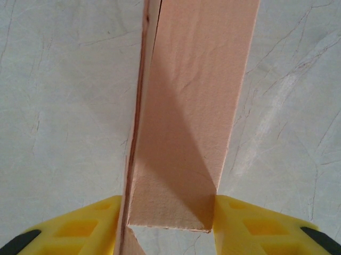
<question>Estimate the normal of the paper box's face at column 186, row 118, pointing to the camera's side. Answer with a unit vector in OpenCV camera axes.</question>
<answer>(0.15, 0.15, -0.98)</answer>
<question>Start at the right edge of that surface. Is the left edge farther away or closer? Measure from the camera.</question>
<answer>closer</answer>
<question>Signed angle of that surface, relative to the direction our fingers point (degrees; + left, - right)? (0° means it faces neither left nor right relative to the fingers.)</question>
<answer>-8</answer>
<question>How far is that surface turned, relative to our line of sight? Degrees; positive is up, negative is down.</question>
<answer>-6</answer>
